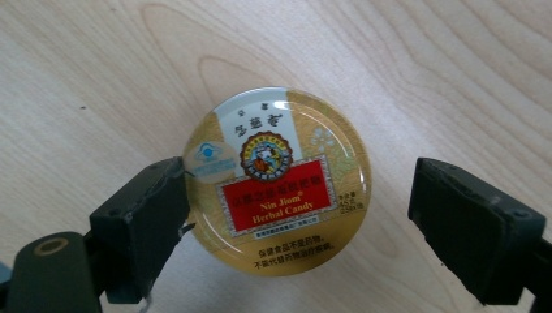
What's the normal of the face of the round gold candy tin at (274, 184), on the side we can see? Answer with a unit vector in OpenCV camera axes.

[0.03, 0.18, -0.98]

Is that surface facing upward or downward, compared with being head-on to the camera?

downward

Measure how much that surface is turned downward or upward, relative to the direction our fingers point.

upward by 7 degrees

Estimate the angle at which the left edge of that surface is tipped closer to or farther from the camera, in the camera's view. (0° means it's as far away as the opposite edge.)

closer to the camera by 2 degrees

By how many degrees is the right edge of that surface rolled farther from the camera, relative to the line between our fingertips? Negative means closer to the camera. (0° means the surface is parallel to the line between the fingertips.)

2

